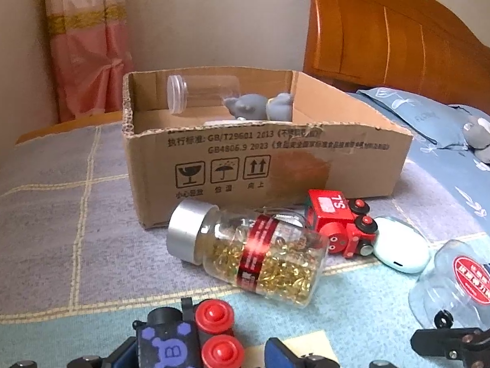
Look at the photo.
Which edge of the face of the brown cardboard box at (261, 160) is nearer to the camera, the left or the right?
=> the left edge
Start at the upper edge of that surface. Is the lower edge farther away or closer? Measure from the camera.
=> farther away
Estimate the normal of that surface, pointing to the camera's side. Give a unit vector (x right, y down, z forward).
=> x=0.35, y=0.53, z=-0.77
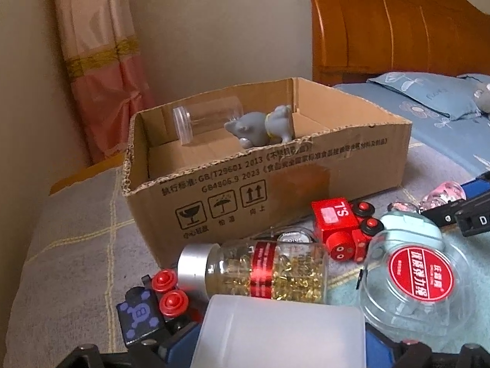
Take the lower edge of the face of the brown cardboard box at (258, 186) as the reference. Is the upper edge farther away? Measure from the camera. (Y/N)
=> N
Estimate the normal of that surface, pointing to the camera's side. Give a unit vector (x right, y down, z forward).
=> x=0.34, y=0.46, z=-0.82
